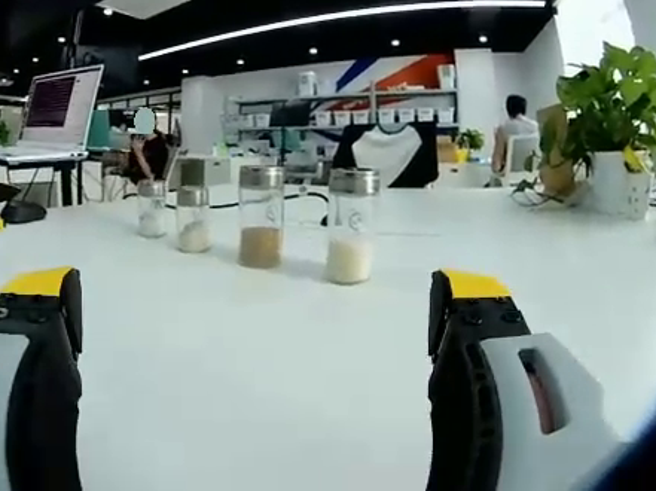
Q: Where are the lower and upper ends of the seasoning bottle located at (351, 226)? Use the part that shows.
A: (347, 284) and (353, 168)
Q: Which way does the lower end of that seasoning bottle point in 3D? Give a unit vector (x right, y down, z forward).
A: x=-0.03, y=0.95, z=0.31
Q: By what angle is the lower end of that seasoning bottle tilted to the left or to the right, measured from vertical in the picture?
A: To the left by 3 deg.
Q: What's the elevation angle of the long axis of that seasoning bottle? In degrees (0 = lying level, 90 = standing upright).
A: 89 deg.
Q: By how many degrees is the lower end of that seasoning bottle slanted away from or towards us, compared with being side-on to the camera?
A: Away from us by 15 deg.
